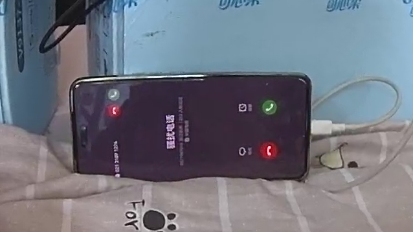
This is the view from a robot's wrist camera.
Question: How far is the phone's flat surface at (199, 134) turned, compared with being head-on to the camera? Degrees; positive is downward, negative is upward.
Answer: 7

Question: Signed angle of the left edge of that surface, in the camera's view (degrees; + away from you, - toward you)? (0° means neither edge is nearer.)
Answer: -3

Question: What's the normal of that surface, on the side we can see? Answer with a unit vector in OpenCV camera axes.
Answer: (0.06, 0.08, -0.99)

